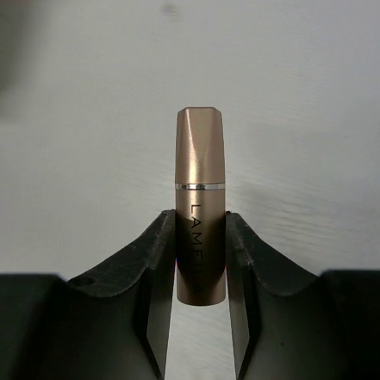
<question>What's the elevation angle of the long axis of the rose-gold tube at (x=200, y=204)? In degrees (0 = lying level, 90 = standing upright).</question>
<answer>10°</answer>
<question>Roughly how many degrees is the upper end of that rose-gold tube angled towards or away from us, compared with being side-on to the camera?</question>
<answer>away by 1°</answer>
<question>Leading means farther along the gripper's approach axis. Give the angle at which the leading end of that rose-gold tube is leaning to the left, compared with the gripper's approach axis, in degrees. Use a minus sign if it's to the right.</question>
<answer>0</answer>
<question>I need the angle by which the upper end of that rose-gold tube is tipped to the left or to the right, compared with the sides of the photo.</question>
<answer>left by 1°</answer>
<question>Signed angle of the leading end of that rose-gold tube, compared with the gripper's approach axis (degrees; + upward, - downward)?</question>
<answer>35</answer>
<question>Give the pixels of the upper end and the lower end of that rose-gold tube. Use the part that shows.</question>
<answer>(x=199, y=107) and (x=202, y=306)</answer>
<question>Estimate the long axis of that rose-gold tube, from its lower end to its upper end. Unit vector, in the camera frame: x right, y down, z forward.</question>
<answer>[-0.01, -1.00, 0.06]</answer>
